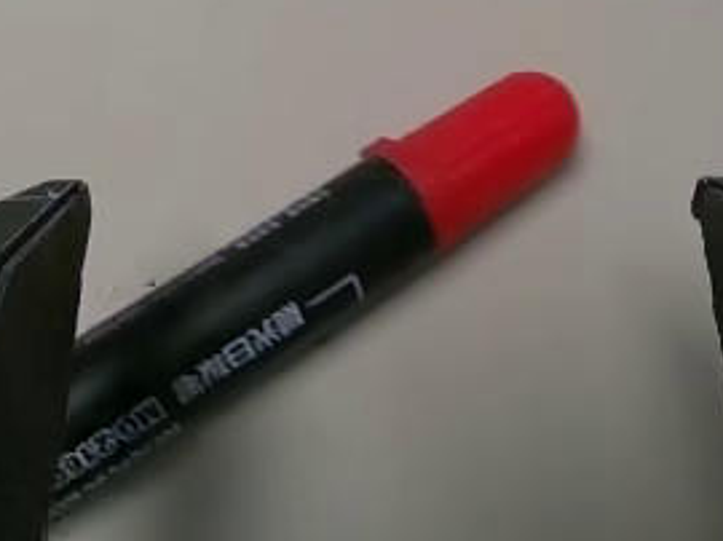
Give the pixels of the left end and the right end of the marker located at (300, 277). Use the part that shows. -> (16, 464) and (573, 96)
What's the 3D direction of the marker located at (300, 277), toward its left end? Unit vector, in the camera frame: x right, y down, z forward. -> (-0.79, 0.53, -0.30)
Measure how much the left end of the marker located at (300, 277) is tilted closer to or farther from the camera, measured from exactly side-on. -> closer by 16°
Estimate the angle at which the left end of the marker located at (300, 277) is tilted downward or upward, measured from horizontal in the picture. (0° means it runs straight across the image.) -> down by 33°
